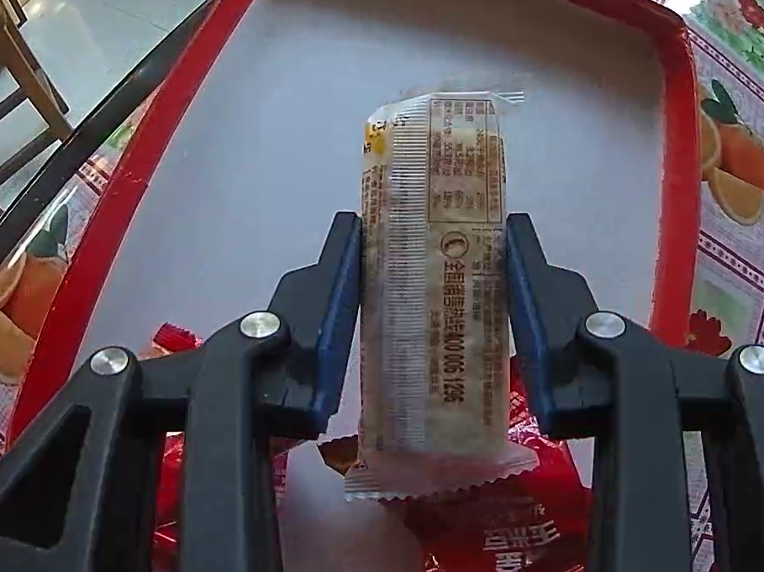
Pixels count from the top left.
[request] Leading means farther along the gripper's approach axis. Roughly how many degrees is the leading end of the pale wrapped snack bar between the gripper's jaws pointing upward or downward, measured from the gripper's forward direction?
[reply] 49 deg up.
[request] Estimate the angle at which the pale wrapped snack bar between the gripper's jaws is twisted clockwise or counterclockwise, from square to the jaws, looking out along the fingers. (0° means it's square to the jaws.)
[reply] 1 deg CW.
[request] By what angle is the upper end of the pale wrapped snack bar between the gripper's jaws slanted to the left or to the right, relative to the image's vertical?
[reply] 1 deg right.
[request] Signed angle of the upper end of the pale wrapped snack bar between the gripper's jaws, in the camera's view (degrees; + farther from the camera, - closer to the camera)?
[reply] 3
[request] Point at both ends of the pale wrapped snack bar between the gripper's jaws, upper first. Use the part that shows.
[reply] [437, 90] and [431, 506]
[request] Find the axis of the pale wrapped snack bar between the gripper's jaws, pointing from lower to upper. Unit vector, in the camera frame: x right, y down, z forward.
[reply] x=0.04, y=-1.00, z=0.07
